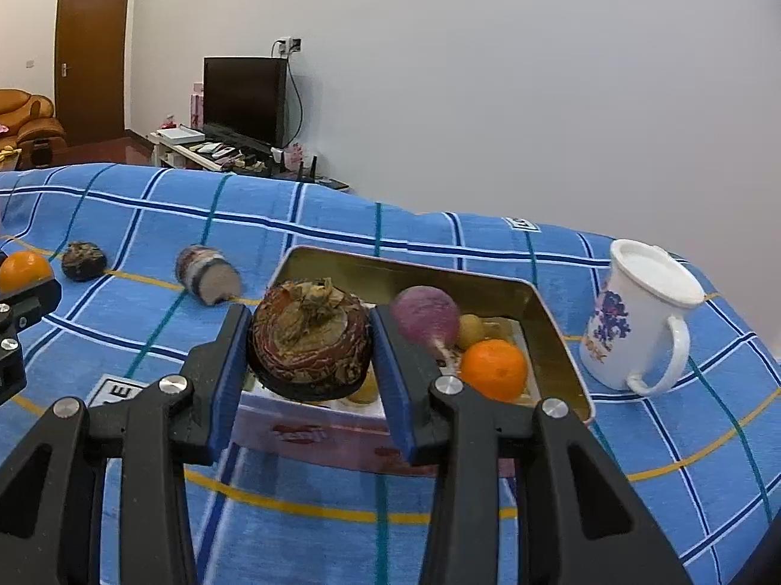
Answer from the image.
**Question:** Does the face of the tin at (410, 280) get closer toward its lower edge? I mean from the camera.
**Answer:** No.

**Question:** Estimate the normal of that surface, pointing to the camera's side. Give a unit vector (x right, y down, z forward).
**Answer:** x=-0.02, y=0.62, z=-0.78

